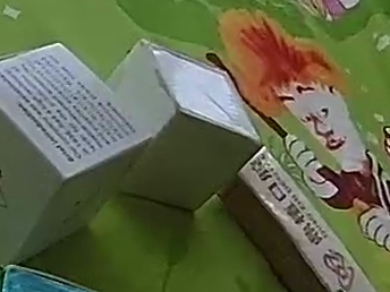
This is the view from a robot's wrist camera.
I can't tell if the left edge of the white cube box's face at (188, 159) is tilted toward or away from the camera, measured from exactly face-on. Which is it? Toward.
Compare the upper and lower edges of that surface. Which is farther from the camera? Lower.
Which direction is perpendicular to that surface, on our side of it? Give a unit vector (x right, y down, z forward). (0.33, 0.74, -0.58)
